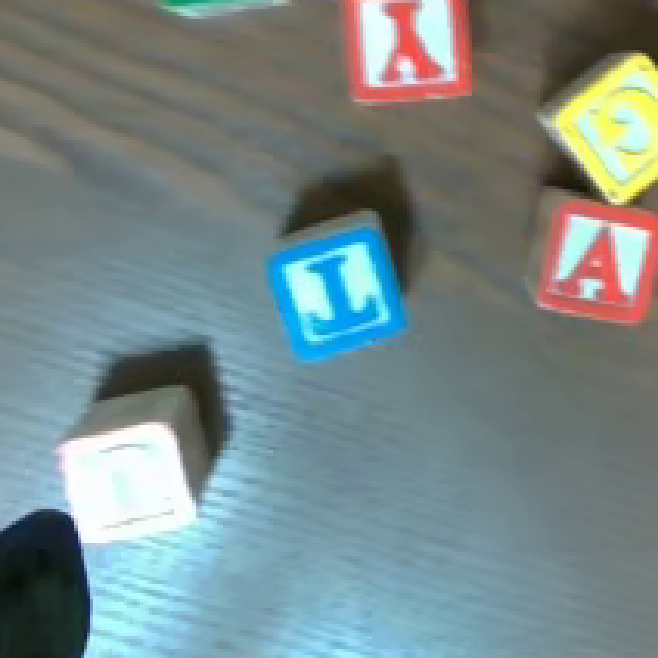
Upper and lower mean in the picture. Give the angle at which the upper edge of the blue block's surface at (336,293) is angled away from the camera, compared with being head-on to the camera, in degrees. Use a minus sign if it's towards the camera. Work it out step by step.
Normal (right, down, forward): (-0.04, 0.25, -0.97)
Result: -12
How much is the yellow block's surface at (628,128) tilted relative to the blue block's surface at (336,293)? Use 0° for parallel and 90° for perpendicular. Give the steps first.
Normal (right, down, forward): (-0.05, 0.25, -0.97)
Other normal: (-0.04, 0.25, -0.97)
Result: 1°
